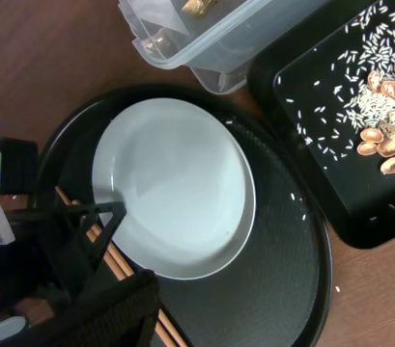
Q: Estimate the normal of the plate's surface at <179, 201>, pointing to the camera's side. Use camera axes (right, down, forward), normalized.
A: x=-0.51, y=0.17, z=-0.84
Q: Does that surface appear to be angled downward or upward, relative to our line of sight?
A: down
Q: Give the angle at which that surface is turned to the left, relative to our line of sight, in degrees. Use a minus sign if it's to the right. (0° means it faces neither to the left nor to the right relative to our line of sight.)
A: 35
